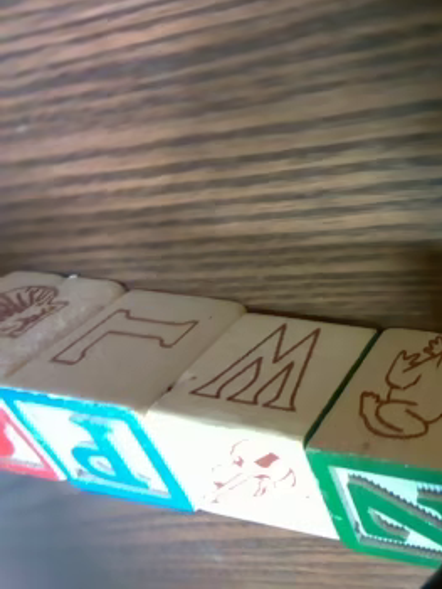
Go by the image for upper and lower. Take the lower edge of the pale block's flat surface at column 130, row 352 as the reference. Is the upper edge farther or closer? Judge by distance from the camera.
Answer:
Farther
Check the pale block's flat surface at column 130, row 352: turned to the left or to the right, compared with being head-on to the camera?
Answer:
Left
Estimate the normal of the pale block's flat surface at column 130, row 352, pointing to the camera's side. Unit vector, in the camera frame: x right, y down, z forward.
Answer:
[-0.32, -0.80, -0.51]
